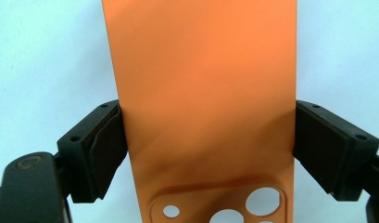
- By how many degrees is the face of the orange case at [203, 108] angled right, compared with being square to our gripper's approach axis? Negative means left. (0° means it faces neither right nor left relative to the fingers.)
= 2
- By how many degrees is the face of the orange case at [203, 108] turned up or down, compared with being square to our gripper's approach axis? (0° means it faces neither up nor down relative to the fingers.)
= 5 degrees up.
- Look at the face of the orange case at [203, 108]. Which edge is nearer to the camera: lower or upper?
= Upper.
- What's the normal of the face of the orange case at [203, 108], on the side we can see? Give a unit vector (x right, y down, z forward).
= [0.00, 0.24, -0.97]
